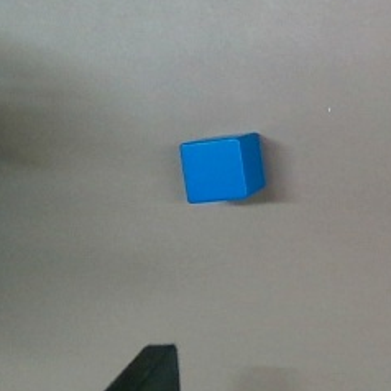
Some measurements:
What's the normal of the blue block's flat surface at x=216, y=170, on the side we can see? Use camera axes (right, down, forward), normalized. [-0.36, 0.17, -0.92]
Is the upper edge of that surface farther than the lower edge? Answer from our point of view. No
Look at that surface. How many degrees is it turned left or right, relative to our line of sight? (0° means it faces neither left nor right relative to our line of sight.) Left by 20°
